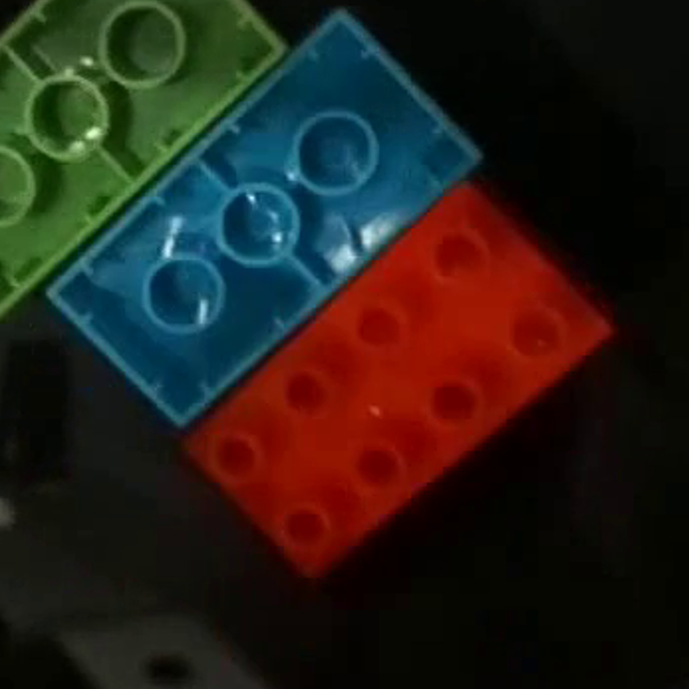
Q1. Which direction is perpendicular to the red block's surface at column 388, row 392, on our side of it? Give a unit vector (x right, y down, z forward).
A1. [-0.08, 0.17, -0.98]

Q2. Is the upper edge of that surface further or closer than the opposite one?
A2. Closer.

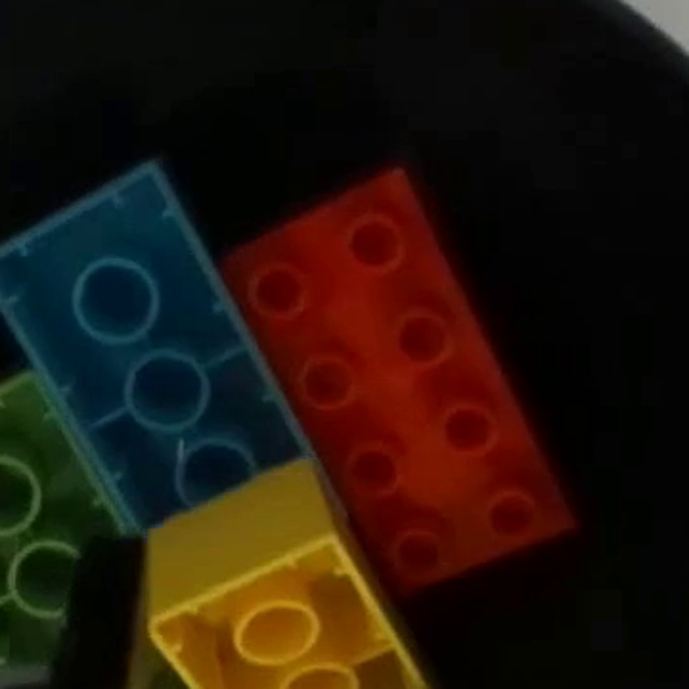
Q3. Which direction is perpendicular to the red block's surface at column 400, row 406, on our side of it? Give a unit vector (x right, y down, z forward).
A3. [0.00, 0.21, -0.98]

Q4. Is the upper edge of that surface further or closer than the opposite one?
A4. Closer.

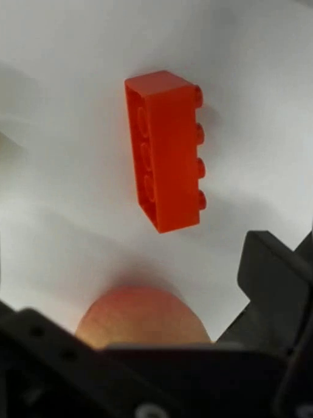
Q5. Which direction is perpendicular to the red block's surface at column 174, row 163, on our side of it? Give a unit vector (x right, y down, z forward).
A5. [0.28, 0.44, -0.86]

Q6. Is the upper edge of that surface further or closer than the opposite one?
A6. Closer.

